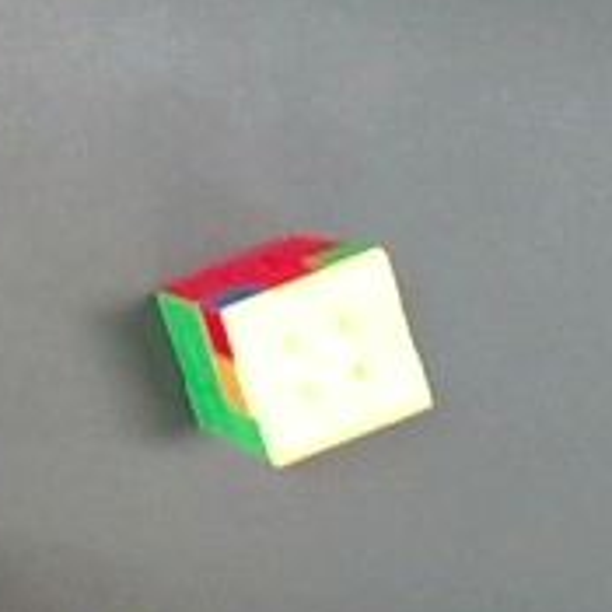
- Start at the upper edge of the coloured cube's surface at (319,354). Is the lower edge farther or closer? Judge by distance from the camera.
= Farther.
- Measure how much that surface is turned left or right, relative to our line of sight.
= Right by 30 degrees.
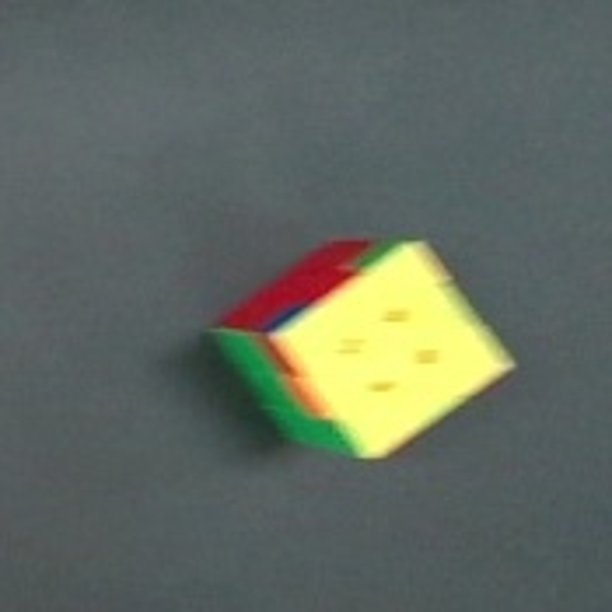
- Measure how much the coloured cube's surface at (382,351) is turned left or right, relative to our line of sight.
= Right by 28 degrees.
